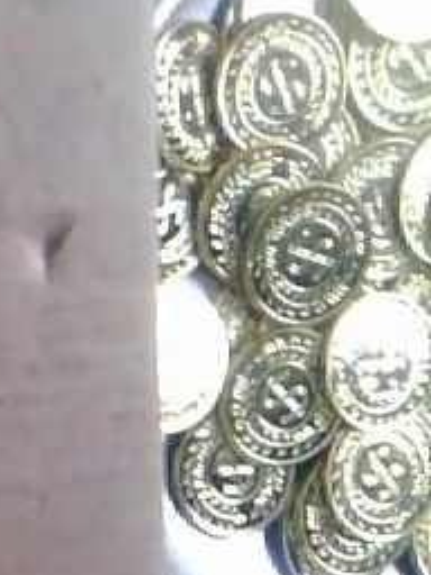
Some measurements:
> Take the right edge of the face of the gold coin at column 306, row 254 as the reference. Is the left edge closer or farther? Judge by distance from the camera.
closer
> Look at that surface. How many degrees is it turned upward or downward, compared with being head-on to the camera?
down by 5°
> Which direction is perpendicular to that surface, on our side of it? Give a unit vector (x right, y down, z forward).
x=0.63, y=0.09, z=-0.78
